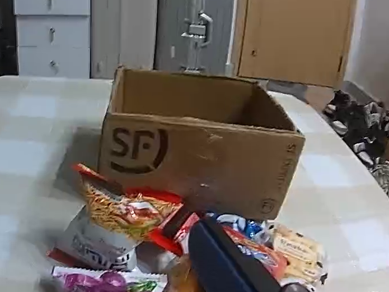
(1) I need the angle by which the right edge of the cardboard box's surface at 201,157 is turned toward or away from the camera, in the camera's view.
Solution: 7 deg away
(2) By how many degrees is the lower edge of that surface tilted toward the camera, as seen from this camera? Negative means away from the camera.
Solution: -29
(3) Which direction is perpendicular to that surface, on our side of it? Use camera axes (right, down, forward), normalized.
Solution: (0.09, 0.46, -0.88)
